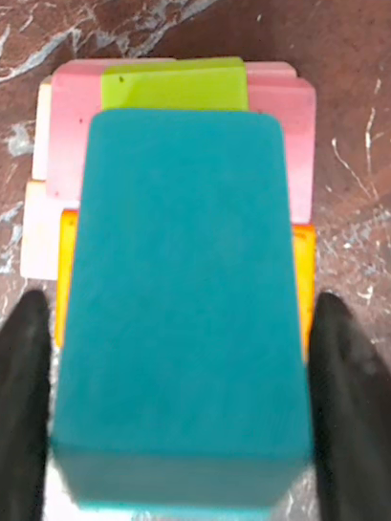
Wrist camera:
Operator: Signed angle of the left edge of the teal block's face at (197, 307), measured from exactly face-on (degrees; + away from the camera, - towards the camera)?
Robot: -3
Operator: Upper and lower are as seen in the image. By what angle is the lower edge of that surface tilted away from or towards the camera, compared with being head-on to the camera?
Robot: 19 degrees towards
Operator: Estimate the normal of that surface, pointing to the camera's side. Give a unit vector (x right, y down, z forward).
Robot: (0.04, -0.38, -0.92)
